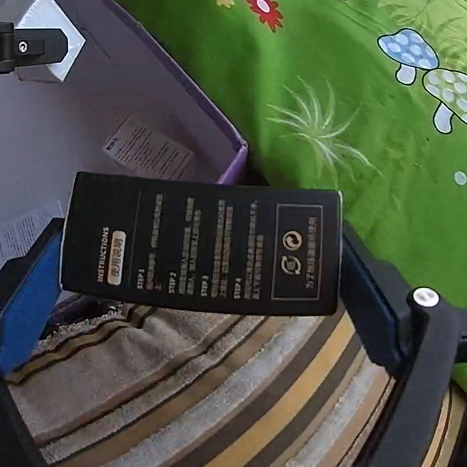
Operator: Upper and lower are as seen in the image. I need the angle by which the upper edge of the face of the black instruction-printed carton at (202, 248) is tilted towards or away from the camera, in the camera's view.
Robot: Away by 4 degrees.
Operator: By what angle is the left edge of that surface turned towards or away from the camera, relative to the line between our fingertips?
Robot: Away by 4 degrees.
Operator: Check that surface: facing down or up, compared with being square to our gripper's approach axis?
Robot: Up.
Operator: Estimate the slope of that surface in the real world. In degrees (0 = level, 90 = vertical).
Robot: 7 degrees.
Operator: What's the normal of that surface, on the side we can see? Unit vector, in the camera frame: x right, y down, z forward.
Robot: (0.02, -0.11, -0.99)
